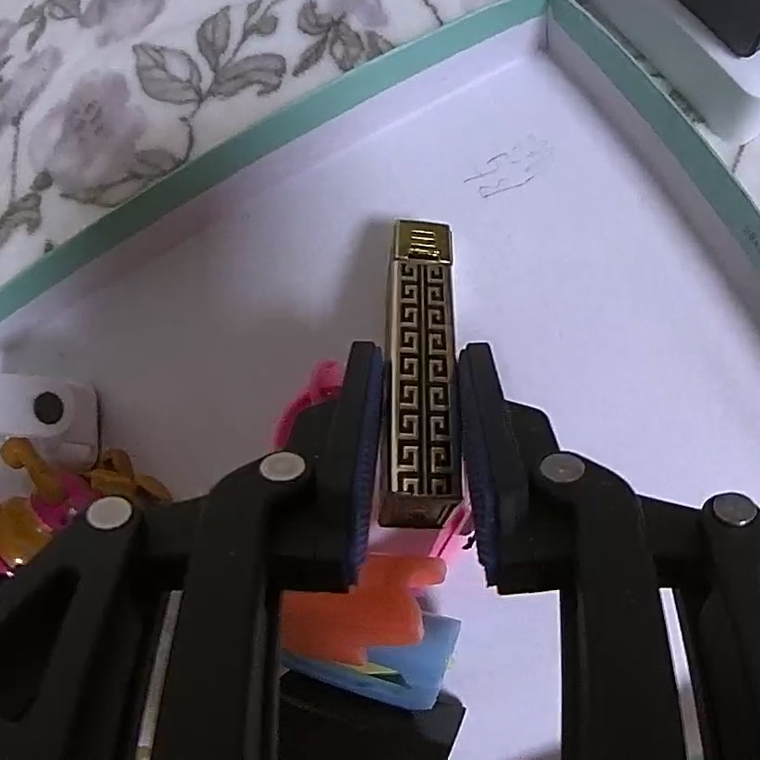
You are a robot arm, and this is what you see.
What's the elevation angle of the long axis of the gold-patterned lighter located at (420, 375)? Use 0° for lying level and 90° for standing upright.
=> 19 degrees
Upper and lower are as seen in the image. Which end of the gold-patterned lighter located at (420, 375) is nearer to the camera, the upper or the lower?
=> Lower
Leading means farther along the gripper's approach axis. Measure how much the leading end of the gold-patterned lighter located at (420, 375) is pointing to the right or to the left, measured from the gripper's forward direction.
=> 0 degrees
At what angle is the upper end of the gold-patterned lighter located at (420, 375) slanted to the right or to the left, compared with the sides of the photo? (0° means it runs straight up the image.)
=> 0 degrees
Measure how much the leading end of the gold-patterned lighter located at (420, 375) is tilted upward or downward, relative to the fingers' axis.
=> 31 degrees up
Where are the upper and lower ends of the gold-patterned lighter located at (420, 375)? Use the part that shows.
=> (419, 220) and (421, 529)
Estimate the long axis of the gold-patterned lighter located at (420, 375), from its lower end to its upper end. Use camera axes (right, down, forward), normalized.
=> (0.03, -0.89, 0.45)
